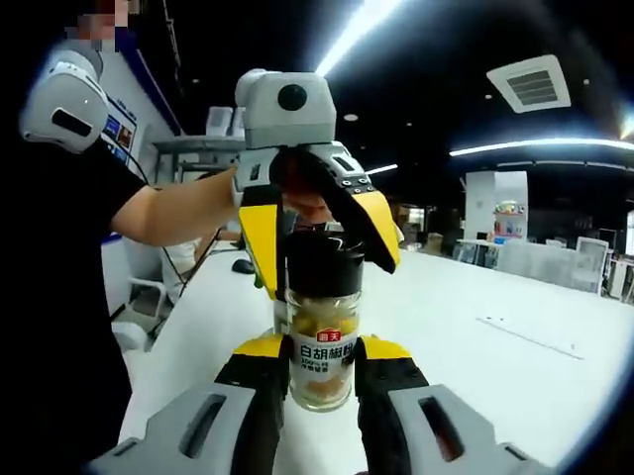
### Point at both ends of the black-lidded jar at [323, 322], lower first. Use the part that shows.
[319, 411] and [326, 231]

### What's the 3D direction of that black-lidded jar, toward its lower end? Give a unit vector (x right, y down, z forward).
x=-0.02, y=0.99, z=0.10

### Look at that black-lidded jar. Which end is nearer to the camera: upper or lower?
The upper end

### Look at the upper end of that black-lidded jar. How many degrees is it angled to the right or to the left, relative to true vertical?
To the left by 1°

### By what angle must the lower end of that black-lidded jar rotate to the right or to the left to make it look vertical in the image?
Turn it to the right by 2°

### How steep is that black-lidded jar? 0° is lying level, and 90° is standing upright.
89°

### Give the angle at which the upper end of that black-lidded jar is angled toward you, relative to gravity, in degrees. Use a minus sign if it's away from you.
0

